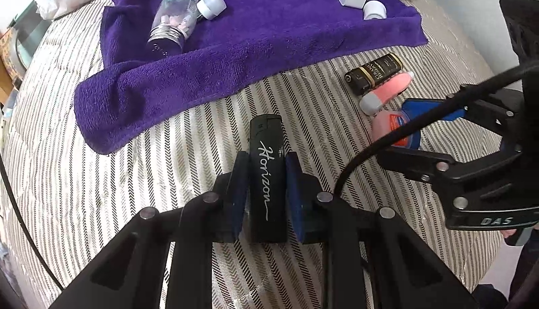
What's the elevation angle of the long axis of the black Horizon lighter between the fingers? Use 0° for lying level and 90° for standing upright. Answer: 4 deg
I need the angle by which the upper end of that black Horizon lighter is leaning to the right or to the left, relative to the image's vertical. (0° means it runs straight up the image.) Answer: 4 deg left
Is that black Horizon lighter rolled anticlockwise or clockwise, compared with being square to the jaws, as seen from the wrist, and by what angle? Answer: 5 deg anticlockwise
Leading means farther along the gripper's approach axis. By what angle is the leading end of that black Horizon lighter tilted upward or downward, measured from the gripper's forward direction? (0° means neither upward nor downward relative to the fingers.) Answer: 47 deg up
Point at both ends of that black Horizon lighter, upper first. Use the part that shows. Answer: (263, 114) and (272, 243)
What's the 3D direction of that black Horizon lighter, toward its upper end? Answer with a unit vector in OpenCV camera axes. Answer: [-0.07, -0.97, 0.24]
